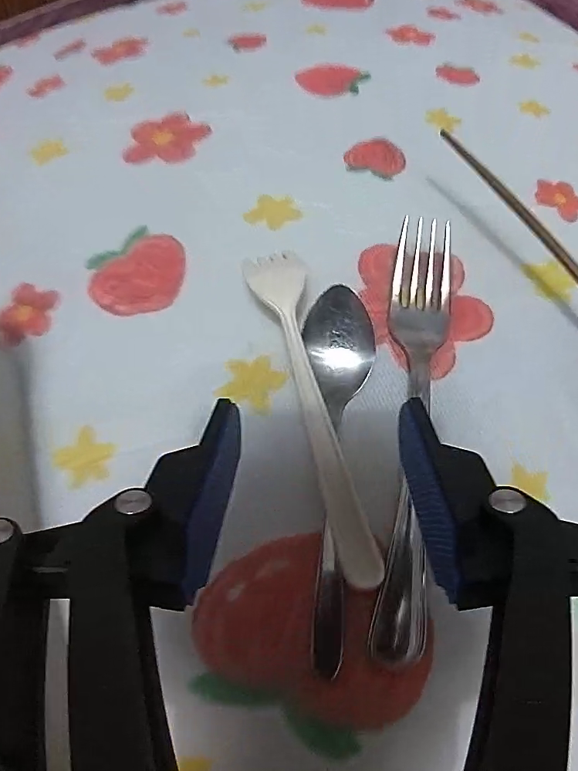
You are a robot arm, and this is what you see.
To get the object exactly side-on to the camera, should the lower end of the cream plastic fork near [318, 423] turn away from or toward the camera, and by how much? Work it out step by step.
Ends: lower [369, 590]; upper [269, 253]
Axis, upper to lower (right, down, forward): x=0.25, y=0.92, z=-0.29
Result: Turn it 14° away from the camera.
